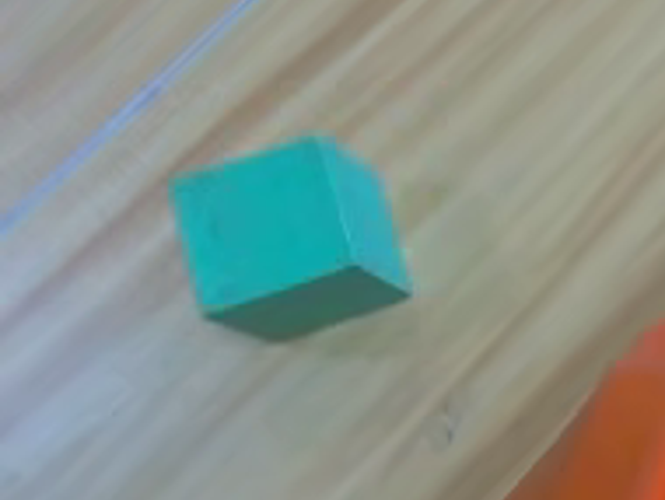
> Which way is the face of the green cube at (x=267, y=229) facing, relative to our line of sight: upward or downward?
up
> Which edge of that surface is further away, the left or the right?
left
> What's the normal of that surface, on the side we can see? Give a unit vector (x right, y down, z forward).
x=-0.39, y=-0.24, z=-0.89
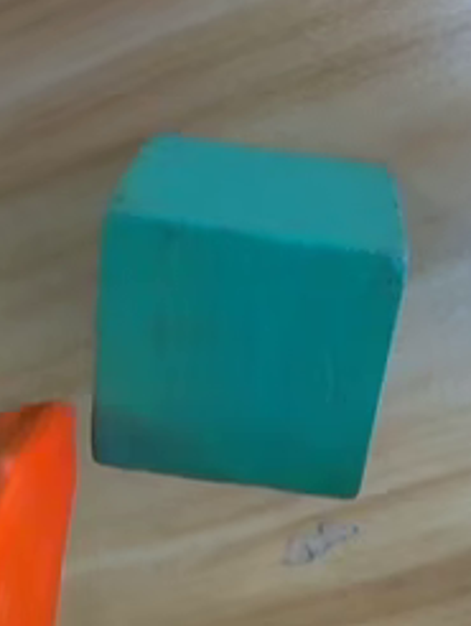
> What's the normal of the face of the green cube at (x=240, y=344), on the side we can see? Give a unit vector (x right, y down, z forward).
x=-0.09, y=0.42, z=-0.90
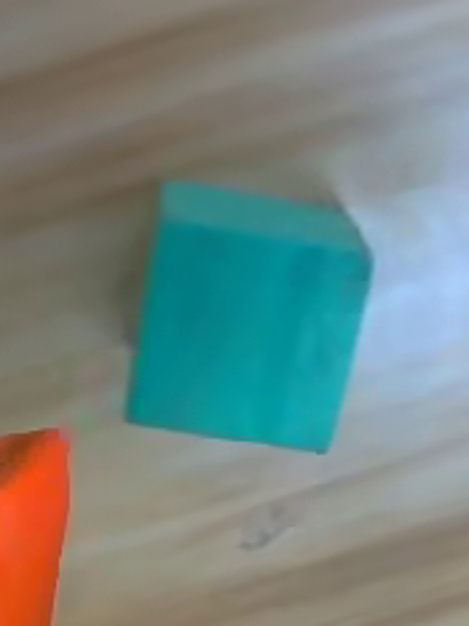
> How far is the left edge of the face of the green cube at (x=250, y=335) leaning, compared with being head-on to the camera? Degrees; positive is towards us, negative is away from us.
3
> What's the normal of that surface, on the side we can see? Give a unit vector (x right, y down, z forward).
x=0.03, y=0.30, z=-0.95
